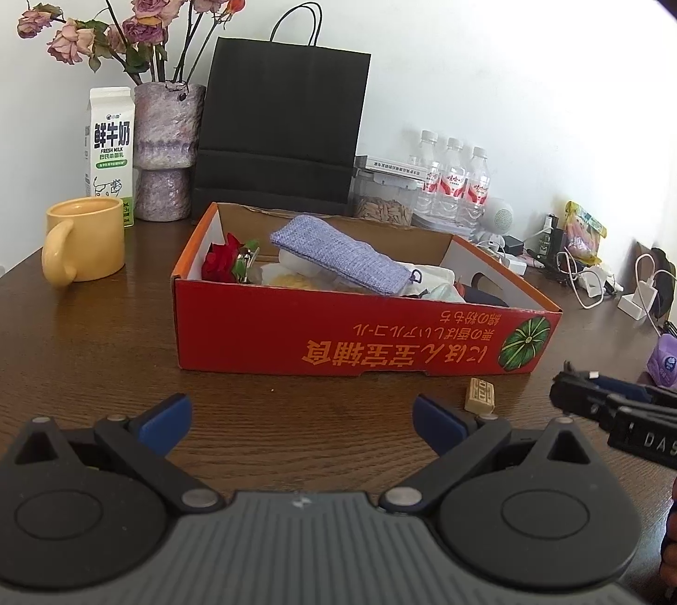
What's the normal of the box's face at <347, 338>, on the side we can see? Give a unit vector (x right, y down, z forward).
[0.20, 0.50, -0.84]

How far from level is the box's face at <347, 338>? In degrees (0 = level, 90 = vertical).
87°

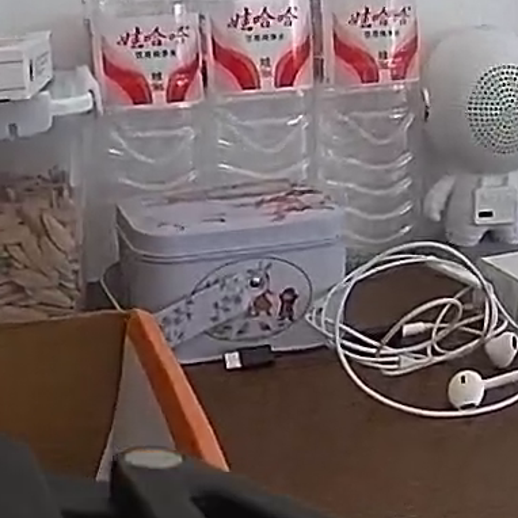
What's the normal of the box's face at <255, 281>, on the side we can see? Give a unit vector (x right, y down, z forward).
[0.38, 0.15, -0.91]

